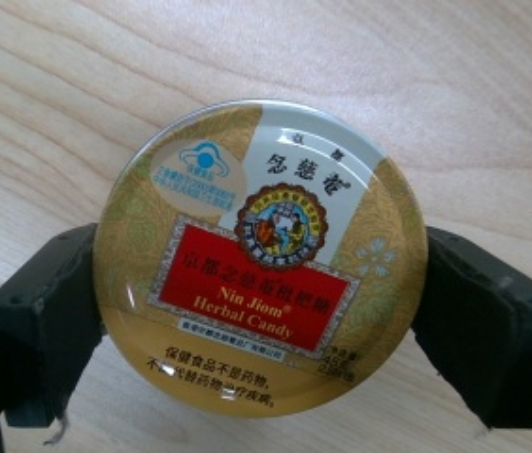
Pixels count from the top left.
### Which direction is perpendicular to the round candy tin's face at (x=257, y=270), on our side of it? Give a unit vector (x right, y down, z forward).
[0.14, 0.26, -0.96]

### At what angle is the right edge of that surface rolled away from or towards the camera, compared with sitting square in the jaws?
1° away

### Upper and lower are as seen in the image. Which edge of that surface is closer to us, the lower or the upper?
Upper

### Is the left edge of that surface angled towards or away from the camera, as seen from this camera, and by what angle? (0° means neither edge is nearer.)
7° towards

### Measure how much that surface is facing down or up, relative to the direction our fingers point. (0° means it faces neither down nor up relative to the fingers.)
3° up

